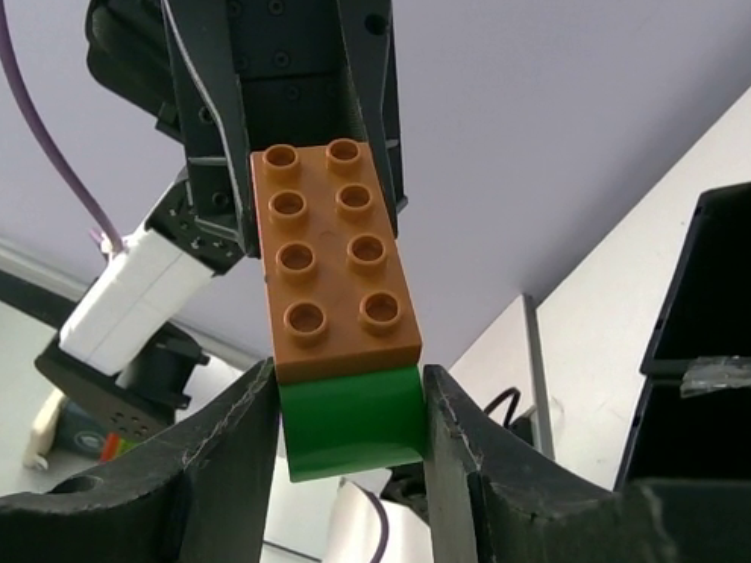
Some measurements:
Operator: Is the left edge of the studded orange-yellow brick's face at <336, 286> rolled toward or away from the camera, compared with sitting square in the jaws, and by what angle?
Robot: 0 degrees.
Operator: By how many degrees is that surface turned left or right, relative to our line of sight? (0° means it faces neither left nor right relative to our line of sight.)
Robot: 4 degrees left.
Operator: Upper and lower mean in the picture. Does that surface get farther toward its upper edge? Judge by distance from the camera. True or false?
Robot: True.
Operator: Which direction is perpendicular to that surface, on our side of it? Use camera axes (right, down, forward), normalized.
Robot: x=0.00, y=-0.56, z=-0.83
